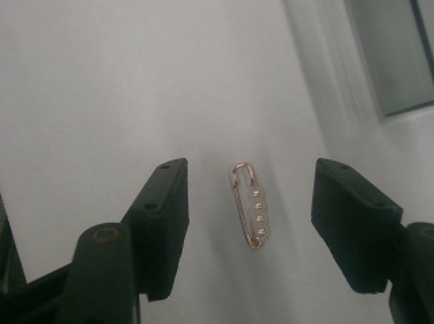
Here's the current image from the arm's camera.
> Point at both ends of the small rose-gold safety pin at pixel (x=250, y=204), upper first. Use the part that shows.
(x=242, y=162) and (x=259, y=248)
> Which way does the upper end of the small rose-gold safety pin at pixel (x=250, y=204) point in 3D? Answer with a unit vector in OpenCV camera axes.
x=-0.20, y=-0.98, z=0.01
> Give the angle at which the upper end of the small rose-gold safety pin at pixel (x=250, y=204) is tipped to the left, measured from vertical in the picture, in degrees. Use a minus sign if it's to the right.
12
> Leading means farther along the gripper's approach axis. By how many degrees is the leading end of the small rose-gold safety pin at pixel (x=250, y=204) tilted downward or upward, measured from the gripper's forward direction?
71 degrees upward
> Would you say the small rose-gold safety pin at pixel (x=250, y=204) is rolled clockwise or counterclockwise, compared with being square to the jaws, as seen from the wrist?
counterclockwise
